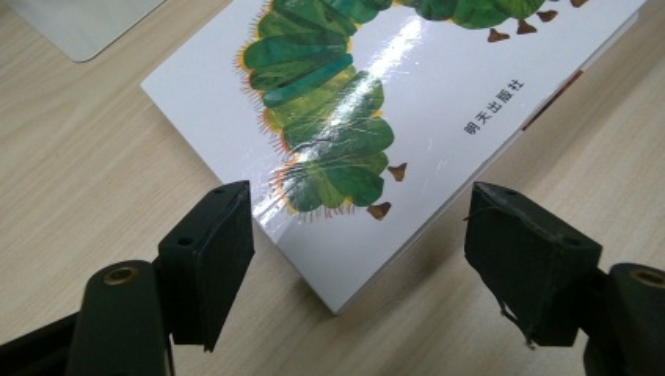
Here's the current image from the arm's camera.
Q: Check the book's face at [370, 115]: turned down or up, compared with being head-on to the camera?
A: up
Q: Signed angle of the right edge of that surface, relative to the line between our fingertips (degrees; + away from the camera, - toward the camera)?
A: -9
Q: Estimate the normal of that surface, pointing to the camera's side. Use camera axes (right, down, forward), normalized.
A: (-0.16, -0.34, -0.93)
